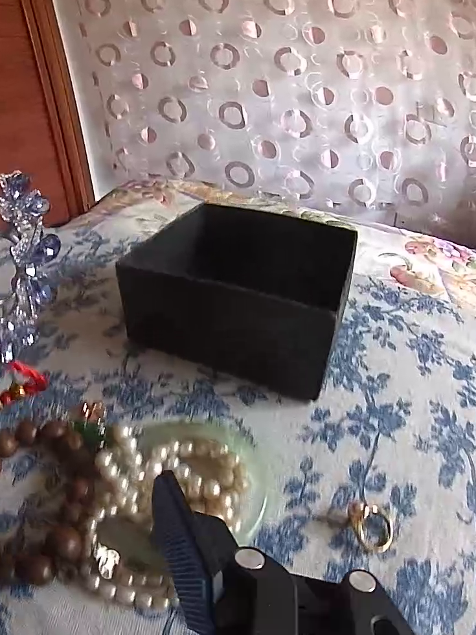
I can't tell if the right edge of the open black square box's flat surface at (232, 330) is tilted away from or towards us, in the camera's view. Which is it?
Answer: Towards us.
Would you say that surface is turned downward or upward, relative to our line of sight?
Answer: Downward.
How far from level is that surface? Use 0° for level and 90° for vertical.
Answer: 90 degrees.
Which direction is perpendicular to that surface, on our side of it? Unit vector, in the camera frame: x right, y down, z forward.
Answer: x=-0.36, y=0.50, z=-0.79
